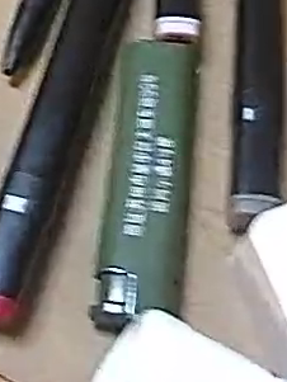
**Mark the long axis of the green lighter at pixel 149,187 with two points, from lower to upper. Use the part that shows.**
128,333 and 167,40

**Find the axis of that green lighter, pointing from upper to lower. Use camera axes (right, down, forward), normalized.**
x=-0.11, y=0.91, z=-0.41

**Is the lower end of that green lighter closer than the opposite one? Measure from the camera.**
Yes.

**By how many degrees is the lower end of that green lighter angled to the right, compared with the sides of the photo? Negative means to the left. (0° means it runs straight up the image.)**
-8

